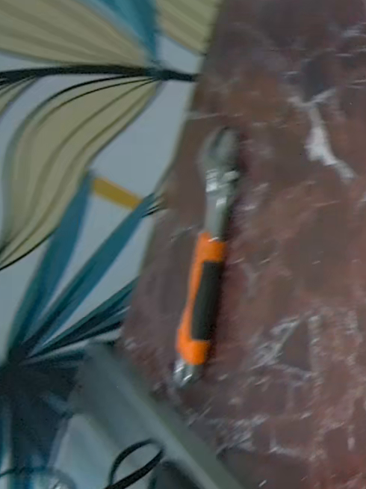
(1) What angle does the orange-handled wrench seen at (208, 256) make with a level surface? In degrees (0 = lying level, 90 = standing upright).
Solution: 1°.
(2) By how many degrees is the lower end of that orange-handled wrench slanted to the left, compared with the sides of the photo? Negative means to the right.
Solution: 9
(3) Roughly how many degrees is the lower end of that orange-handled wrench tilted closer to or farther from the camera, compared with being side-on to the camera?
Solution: 5° closer to the camera.
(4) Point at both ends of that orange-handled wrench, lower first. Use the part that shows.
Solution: (188, 385) and (228, 128)
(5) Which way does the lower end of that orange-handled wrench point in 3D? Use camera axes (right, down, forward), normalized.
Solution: (-0.15, 0.98, -0.09)
